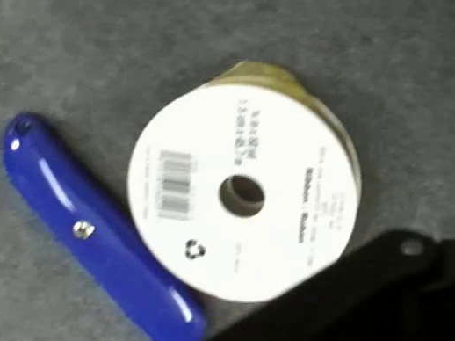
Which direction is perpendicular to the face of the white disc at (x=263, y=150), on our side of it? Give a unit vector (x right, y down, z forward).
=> x=-0.28, y=0.30, z=-0.91
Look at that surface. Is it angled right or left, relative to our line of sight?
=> left
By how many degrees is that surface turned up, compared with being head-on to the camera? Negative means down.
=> -16
